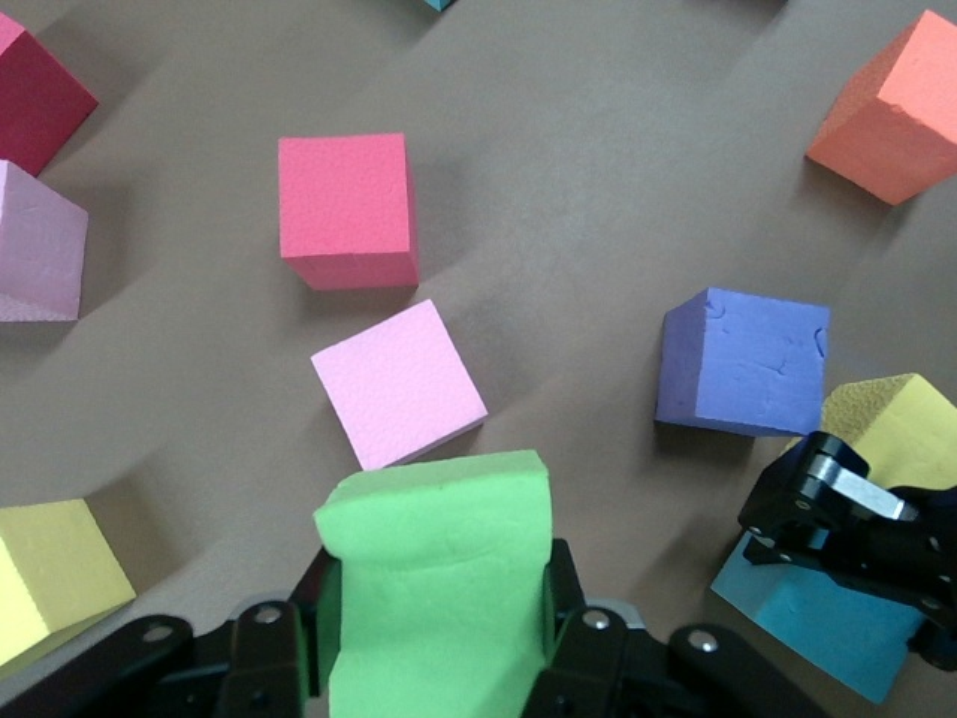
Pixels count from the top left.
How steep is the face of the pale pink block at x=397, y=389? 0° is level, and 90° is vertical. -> 0°
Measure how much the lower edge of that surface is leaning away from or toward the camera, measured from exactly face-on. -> toward the camera by 6°
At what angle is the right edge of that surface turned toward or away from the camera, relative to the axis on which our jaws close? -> away from the camera by 2°
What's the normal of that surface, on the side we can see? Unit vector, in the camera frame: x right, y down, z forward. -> x=0.03, y=-0.15, z=-0.99
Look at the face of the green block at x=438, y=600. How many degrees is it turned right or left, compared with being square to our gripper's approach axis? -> right by 2°
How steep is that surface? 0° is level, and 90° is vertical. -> 6°
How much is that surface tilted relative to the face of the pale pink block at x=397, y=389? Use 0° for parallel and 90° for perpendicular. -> 6°
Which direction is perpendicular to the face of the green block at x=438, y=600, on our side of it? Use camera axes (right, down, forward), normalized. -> x=0.02, y=-0.05, z=-1.00
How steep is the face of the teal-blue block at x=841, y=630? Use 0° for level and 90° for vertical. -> 5°
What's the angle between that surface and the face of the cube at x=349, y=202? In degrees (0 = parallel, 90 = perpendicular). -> 4°
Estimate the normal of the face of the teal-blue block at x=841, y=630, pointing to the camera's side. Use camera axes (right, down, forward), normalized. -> x=-0.04, y=-0.11, z=-0.99
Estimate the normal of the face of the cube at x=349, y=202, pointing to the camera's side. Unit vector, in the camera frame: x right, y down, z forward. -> x=0.02, y=-0.13, z=-0.99
